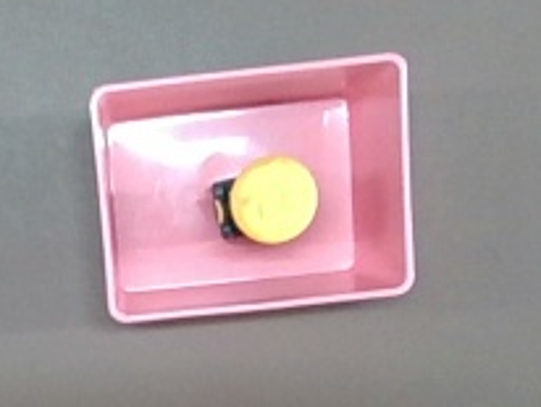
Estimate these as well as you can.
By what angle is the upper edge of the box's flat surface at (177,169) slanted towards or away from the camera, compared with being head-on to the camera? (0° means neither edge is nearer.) Away by 3 degrees.
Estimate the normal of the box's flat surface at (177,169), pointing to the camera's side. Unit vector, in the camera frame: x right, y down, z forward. (0.20, -0.01, -0.98)
